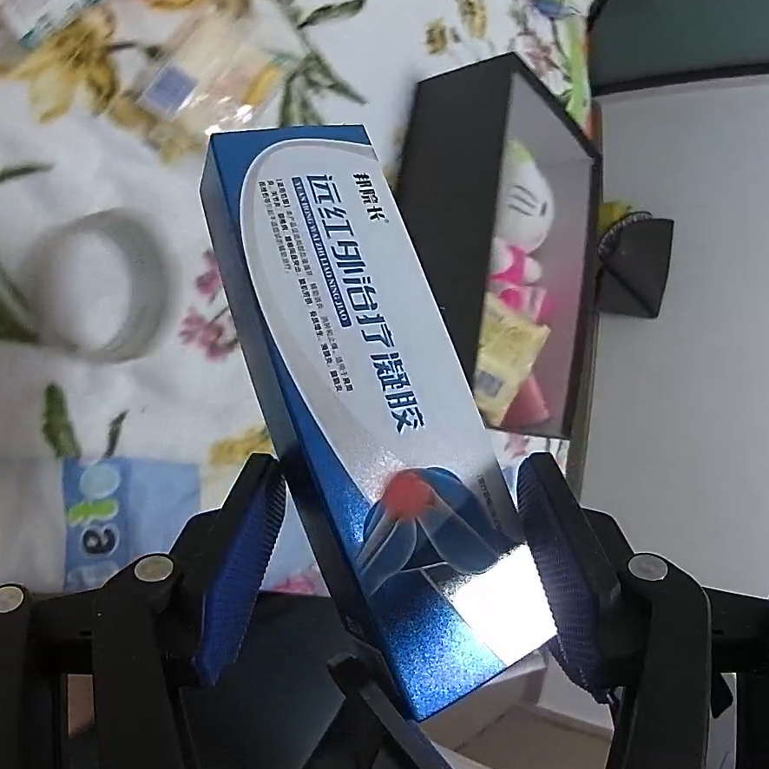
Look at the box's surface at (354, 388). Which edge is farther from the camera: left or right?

The right edge.

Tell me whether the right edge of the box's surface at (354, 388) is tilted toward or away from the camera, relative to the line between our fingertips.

Away from the camera.

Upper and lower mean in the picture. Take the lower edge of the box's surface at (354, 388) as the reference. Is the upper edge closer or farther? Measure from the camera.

Farther.

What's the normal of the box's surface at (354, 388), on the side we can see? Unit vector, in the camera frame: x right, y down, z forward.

x=0.30, y=-0.22, z=-0.93

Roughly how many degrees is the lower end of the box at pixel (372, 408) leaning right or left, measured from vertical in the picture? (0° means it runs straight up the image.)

Right by 19 degrees.

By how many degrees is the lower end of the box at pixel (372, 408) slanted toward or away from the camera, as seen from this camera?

Toward the camera by 6 degrees.

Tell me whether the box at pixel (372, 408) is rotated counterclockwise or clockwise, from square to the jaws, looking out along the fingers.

Counterclockwise.

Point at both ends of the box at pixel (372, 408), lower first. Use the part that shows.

(480, 697) and (277, 113)

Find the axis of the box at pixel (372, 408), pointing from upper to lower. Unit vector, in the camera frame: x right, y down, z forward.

x=0.33, y=0.94, z=-0.11

